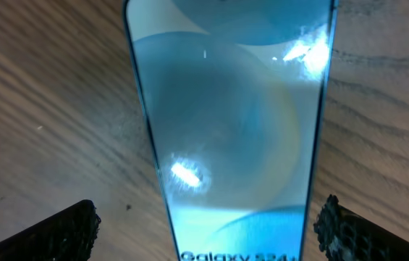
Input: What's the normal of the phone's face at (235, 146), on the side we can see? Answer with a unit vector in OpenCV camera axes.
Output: x=-0.11, y=0.42, z=-0.90
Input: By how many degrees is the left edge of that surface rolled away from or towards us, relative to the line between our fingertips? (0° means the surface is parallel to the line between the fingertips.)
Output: 4° away
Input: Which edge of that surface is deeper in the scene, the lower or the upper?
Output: lower
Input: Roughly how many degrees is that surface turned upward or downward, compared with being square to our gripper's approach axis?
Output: 1° up
